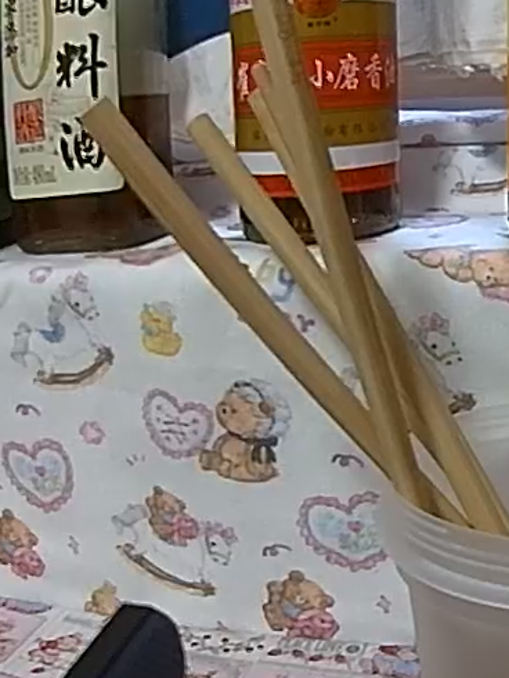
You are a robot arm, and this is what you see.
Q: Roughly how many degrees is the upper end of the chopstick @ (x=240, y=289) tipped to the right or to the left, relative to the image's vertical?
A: left by 40 degrees
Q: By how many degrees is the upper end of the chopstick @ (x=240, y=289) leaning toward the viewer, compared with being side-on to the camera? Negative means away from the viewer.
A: 16
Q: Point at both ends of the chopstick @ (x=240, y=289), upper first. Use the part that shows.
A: (x=92, y=104) and (x=396, y=468)
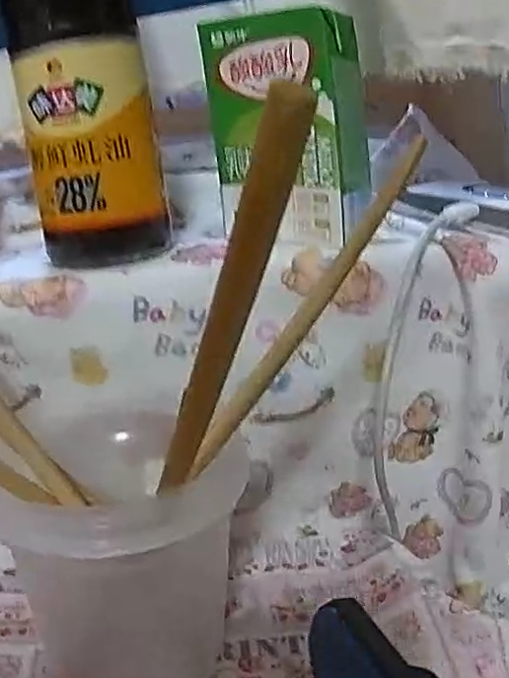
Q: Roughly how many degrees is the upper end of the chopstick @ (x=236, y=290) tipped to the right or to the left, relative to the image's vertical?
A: right by 18 degrees
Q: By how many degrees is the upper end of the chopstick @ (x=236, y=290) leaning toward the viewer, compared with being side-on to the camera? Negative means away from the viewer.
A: 47
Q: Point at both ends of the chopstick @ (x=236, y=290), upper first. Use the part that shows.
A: (x=296, y=82) and (x=165, y=496)
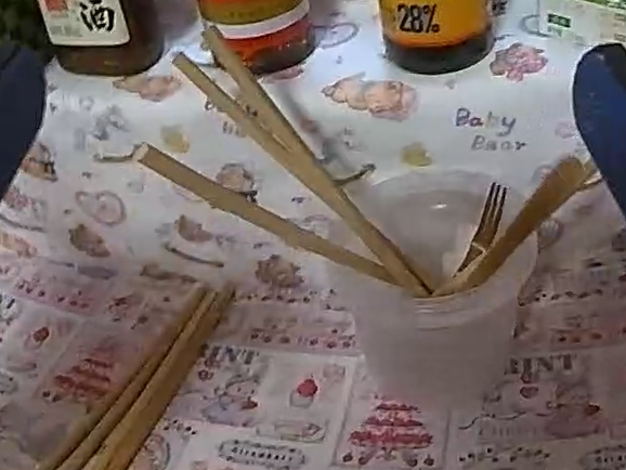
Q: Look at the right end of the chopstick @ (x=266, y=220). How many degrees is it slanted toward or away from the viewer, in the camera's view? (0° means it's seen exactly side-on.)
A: away by 41 degrees
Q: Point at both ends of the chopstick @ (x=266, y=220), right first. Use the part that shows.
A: (x=400, y=280) and (x=136, y=149)
